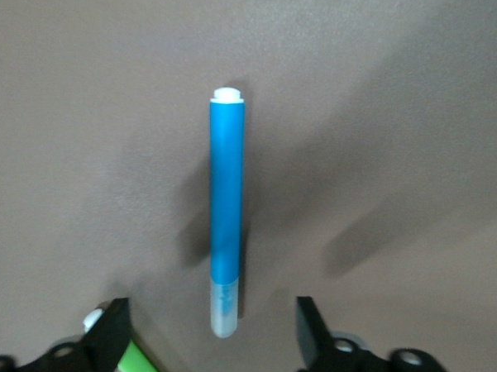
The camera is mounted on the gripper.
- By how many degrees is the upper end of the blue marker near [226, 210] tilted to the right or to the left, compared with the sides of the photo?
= 1 degree to the right
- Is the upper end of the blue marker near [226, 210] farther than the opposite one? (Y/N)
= N
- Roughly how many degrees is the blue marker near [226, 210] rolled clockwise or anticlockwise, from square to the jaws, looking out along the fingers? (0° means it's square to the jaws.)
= 2 degrees clockwise
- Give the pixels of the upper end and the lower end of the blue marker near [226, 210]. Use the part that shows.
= [228, 87] and [223, 337]
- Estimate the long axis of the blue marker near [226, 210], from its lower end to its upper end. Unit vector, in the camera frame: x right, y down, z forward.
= x=0.04, y=-0.94, z=-0.35
